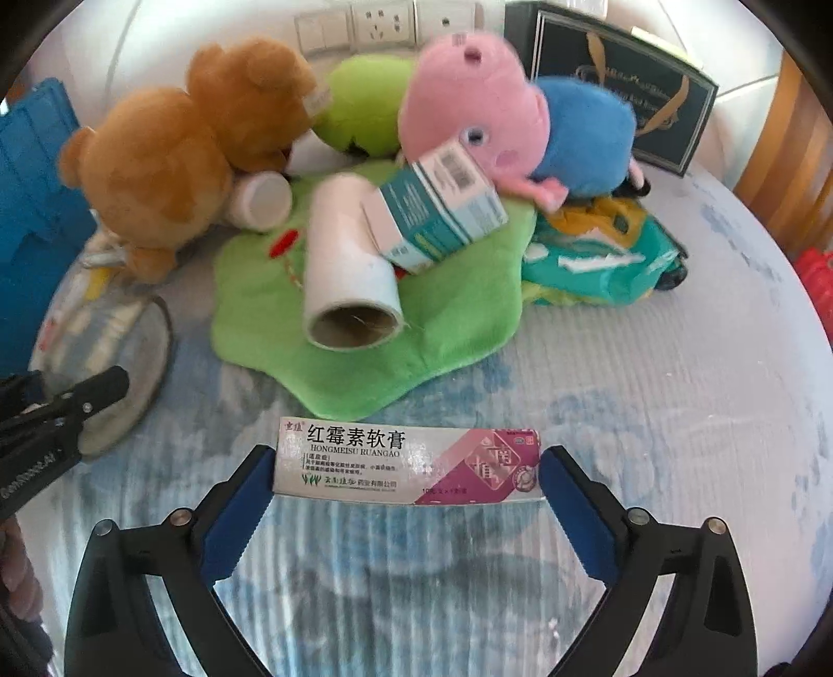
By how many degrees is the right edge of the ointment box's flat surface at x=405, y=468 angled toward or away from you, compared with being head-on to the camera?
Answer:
6° away from me.
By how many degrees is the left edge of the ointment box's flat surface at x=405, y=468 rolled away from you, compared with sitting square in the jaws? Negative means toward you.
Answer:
-7
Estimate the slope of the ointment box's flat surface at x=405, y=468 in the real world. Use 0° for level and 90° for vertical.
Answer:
10°.
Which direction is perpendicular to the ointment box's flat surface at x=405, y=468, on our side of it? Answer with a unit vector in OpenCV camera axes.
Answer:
(0.14, -0.42, -0.90)
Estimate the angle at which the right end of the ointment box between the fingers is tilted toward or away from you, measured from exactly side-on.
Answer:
8° away from me.
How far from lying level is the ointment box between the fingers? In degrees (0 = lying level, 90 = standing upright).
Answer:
9°.
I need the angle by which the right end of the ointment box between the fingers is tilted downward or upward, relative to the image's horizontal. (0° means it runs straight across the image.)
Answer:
3° downward.
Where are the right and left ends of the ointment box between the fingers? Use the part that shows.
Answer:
x=542, y=468 and x=276, y=452
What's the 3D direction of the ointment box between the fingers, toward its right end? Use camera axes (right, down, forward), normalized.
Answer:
(0.99, 0.10, 0.10)
